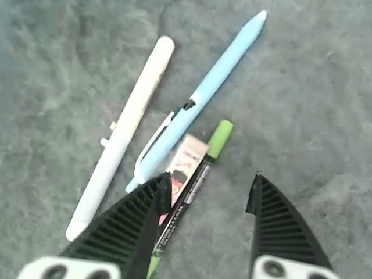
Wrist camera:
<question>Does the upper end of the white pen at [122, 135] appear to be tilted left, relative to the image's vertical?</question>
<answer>No</answer>
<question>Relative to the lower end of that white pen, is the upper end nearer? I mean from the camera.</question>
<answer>Yes</answer>
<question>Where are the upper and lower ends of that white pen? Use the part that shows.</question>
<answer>[169, 37] and [70, 241]</answer>
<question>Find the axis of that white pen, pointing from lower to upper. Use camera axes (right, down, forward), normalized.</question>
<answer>[0.45, -0.89, -0.07]</answer>
